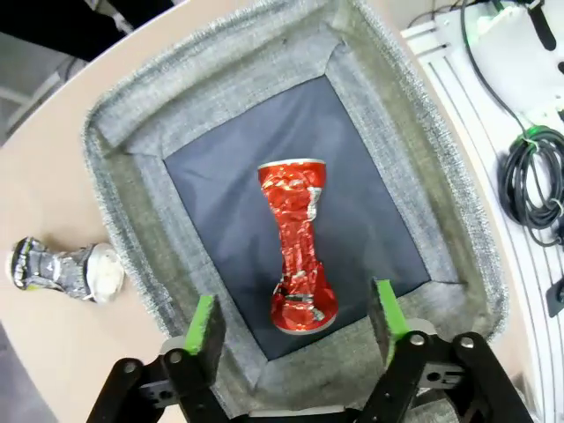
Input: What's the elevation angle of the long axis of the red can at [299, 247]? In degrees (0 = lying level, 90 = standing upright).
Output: 2 degrees.
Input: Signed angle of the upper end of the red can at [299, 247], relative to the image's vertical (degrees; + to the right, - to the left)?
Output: -5
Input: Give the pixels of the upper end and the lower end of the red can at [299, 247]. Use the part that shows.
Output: [291, 160] and [306, 334]
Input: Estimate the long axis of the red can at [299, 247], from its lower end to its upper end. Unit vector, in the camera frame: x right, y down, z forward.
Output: (-0.09, -0.99, -0.05)
